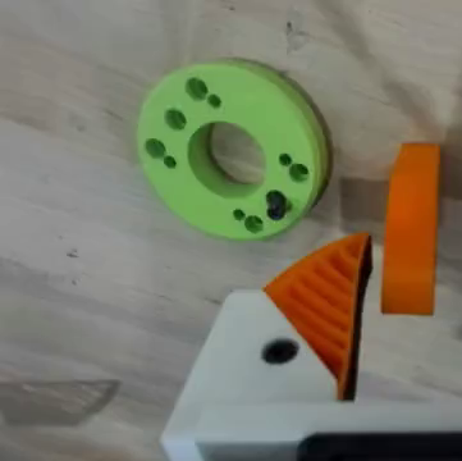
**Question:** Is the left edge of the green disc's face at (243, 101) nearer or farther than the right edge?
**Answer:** Farther.

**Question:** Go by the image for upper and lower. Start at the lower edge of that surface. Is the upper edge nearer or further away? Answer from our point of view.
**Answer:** Nearer.

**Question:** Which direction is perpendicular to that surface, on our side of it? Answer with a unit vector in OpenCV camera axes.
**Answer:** x=-0.37, y=0.45, z=-0.81

